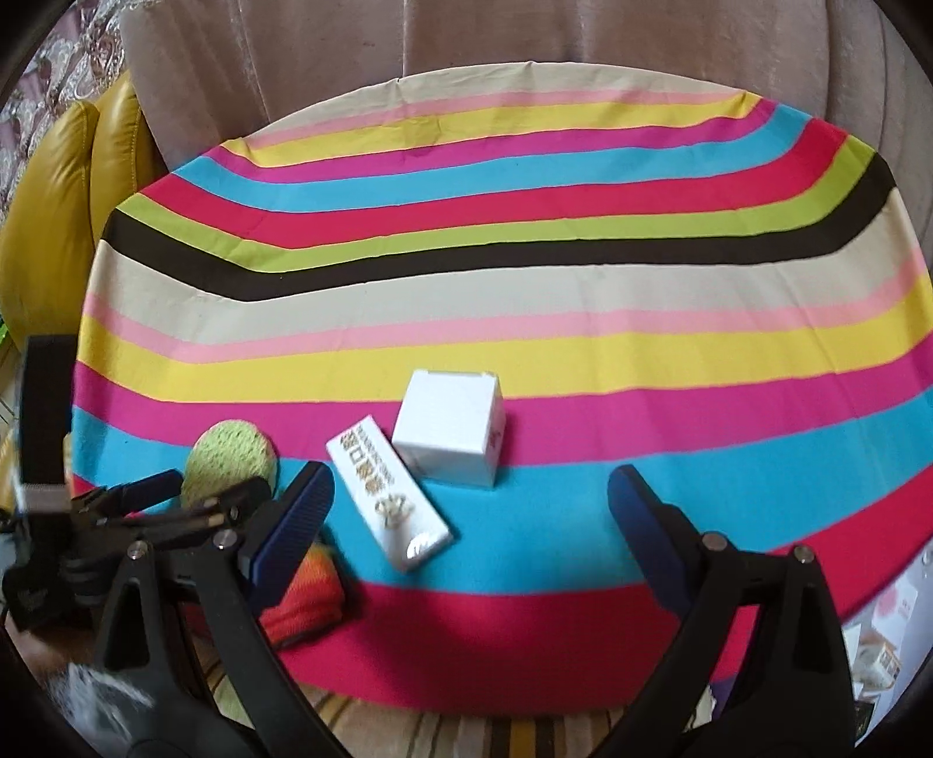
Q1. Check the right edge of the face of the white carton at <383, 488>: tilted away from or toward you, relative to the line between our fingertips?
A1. toward me

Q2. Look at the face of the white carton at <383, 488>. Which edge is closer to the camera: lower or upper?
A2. the lower edge

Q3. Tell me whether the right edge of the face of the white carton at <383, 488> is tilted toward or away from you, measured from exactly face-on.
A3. toward me

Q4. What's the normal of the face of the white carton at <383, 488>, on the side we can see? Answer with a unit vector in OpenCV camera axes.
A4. x=-0.18, y=-0.59, z=-0.79

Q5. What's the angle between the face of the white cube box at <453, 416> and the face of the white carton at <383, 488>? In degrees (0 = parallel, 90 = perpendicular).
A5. 4°

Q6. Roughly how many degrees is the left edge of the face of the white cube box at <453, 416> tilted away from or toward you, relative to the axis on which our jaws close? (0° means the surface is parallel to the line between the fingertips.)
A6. away from me by 9°

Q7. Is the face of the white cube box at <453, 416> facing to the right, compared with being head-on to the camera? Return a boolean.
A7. false

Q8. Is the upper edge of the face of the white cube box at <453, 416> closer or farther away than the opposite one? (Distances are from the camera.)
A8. farther away

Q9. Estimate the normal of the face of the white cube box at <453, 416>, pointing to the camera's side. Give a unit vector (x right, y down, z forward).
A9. x=-0.16, y=-0.54, z=-0.82

